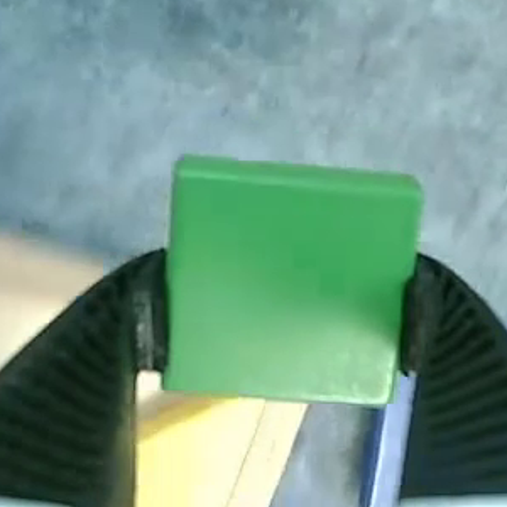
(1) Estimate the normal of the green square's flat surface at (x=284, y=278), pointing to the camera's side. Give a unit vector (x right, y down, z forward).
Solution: [-0.04, 0.33, -0.94]
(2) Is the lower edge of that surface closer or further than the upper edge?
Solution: Further.
